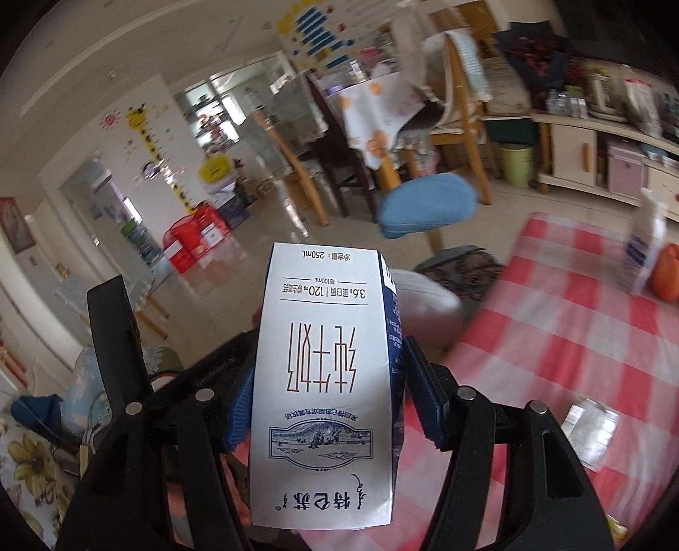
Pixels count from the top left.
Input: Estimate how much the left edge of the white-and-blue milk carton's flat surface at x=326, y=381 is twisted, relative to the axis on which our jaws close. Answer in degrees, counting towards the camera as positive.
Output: 8
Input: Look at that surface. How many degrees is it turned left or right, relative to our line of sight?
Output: right by 6 deg
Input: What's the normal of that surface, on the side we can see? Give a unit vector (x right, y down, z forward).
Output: x=0.15, y=-0.51, z=-0.84
